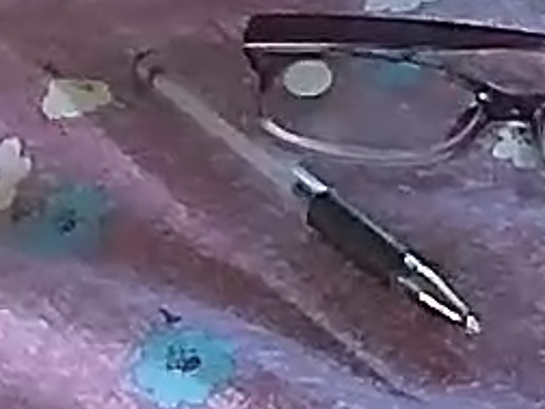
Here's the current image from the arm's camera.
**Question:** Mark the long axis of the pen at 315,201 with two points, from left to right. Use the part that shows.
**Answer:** 151,71 and 479,331

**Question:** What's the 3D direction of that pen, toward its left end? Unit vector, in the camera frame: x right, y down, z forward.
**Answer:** [-0.56, -0.46, 0.69]

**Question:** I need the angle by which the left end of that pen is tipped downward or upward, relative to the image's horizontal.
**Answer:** 38° upward

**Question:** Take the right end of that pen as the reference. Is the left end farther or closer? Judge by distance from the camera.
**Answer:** Farther

